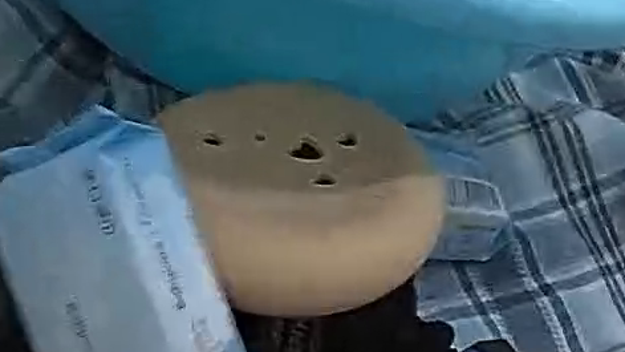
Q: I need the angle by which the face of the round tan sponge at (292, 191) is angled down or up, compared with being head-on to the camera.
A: up by 52 deg
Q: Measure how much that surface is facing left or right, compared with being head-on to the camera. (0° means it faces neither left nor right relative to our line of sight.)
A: right by 5 deg
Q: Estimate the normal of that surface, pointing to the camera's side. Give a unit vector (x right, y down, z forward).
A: [0.07, -0.79, -0.60]
